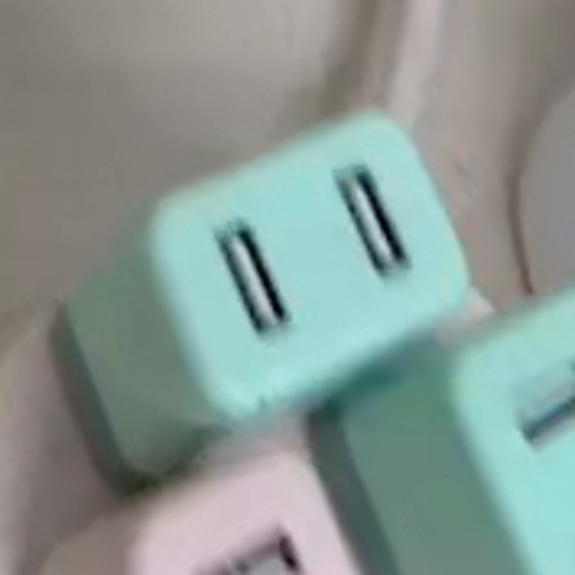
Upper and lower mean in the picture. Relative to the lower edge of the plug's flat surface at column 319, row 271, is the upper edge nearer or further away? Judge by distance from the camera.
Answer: Further away
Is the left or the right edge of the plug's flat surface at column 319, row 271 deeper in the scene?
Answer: Right
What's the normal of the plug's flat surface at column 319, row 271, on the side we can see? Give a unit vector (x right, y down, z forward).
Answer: x=0.35, y=-0.25, z=-0.90
